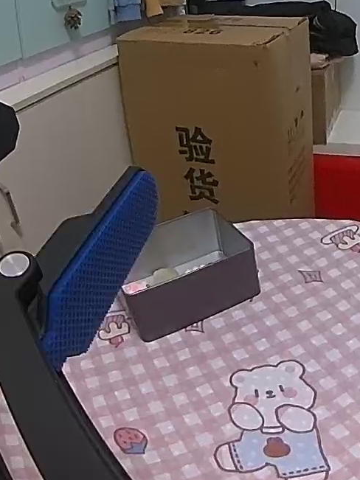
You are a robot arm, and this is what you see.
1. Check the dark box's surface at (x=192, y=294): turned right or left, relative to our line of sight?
right
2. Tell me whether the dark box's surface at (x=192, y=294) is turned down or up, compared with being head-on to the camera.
down
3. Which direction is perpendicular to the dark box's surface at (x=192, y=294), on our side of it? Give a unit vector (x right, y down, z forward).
x=0.42, y=0.47, z=-0.78
